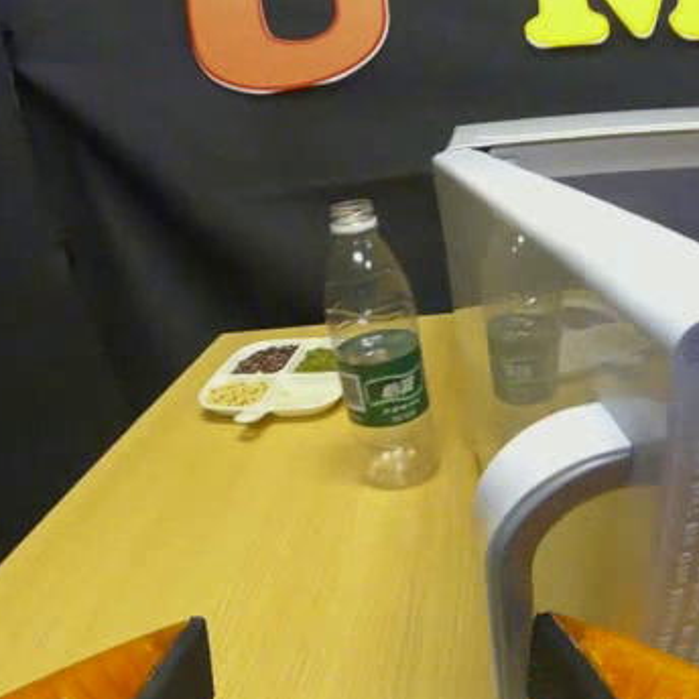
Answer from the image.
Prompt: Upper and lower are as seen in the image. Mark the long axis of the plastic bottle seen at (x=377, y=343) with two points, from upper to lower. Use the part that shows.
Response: (x=348, y=200) and (x=406, y=486)

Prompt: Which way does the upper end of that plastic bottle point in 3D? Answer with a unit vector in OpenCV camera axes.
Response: x=-0.18, y=-0.95, z=-0.24

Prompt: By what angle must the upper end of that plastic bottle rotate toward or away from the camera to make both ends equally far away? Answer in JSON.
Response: {"turn": "away", "degrees": 15}

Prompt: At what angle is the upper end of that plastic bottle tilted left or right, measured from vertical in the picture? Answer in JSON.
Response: {"direction": "left", "degrees": 12}

